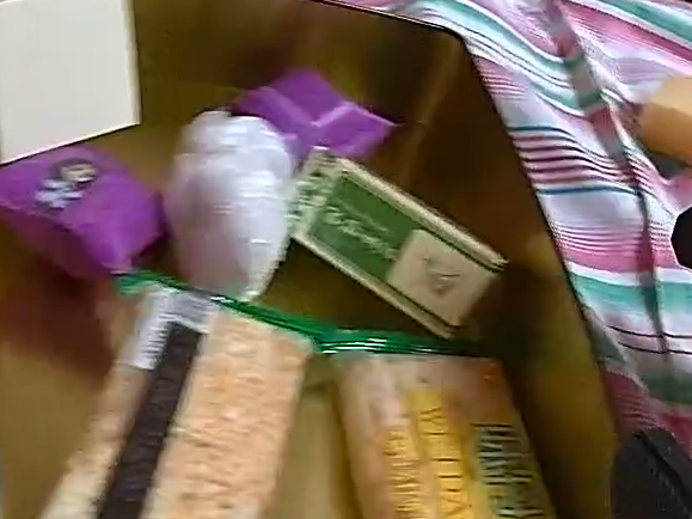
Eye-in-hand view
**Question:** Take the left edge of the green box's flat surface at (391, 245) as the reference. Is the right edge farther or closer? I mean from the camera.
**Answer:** Closer.

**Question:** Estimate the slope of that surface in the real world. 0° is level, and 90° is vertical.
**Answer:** 54 degrees.

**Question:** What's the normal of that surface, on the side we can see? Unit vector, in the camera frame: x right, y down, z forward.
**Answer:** [-0.30, -0.01, -0.95]

